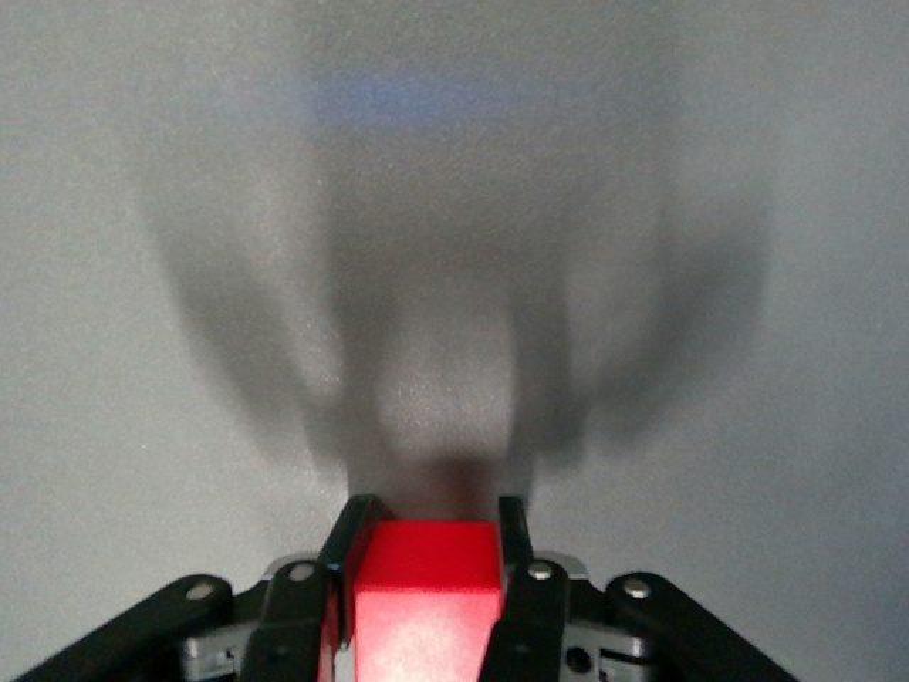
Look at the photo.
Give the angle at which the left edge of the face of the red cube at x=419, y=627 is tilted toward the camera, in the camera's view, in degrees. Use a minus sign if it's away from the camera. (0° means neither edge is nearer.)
1
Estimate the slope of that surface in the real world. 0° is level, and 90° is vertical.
16 deg.
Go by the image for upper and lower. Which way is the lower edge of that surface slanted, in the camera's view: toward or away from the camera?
Away from the camera.
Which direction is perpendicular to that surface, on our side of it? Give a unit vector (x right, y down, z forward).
(0.07, 0.13, -0.99)
